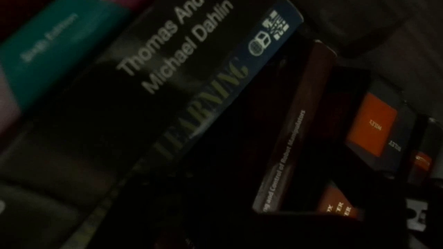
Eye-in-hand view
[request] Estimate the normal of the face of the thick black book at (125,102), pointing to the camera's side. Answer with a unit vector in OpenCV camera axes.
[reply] [0.33, 0.03, -0.94]
